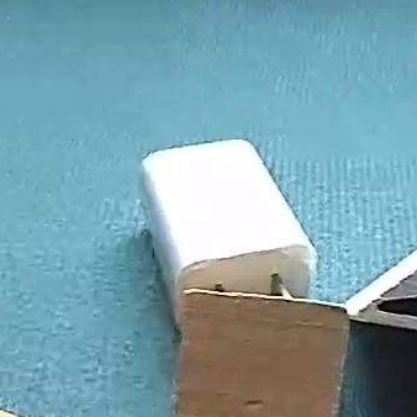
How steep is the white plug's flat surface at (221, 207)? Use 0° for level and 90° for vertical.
2°.

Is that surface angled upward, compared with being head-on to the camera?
Yes.

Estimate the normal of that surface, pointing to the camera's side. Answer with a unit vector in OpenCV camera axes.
[-0.02, -0.80, -0.60]

